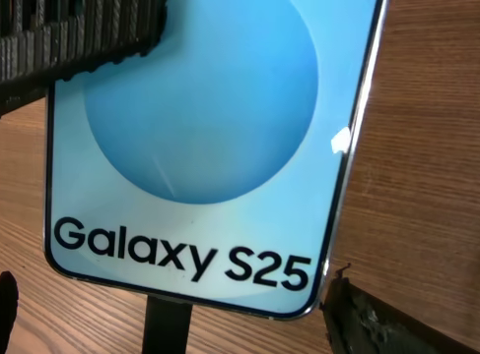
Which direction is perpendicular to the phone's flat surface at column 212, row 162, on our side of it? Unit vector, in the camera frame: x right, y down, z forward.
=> x=0.02, y=0.11, z=-0.99
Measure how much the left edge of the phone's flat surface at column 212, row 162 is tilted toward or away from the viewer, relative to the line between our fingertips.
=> away by 10 degrees
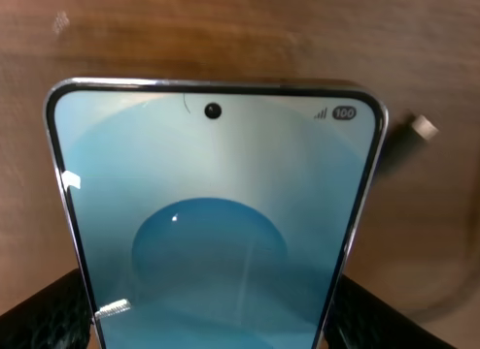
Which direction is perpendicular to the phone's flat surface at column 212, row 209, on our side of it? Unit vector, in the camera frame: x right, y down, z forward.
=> x=0.06, y=0.45, z=-0.89
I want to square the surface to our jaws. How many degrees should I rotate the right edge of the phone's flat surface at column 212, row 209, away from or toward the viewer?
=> turn it away from the viewer by 1 degree
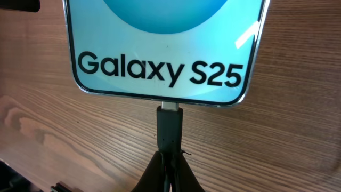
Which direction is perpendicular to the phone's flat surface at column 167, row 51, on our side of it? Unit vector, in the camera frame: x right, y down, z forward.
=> x=-0.10, y=0.30, z=-0.95
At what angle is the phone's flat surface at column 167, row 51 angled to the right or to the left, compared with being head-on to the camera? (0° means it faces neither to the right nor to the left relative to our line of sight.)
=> left by 7 degrees
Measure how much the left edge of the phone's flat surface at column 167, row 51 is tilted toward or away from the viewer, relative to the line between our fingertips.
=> away by 6 degrees
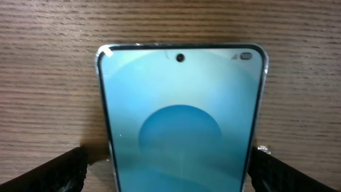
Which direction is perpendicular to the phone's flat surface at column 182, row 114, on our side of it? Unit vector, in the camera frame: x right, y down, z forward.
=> x=-0.02, y=0.35, z=-0.94
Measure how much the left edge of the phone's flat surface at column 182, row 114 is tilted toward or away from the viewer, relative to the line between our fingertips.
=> away by 1 degree
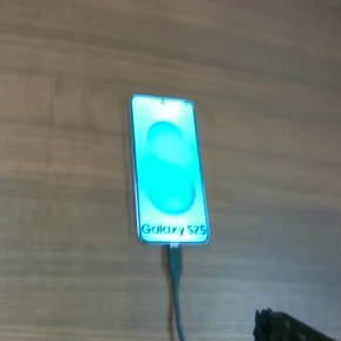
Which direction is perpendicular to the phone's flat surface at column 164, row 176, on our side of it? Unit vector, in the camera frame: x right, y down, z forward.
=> x=0.42, y=-0.33, z=-0.84
